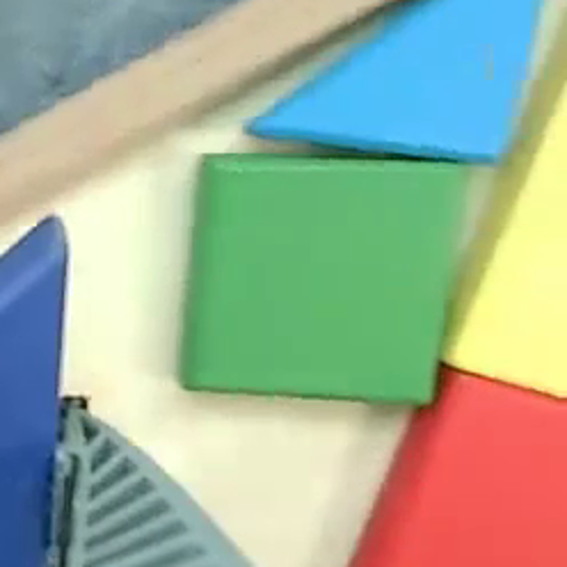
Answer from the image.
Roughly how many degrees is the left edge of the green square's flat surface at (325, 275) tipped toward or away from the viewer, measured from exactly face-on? Toward by 16°.
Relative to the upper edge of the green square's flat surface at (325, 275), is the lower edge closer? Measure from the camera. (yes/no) No.
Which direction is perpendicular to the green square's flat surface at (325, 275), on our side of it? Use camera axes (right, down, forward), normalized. (0.24, 0.18, -0.95)
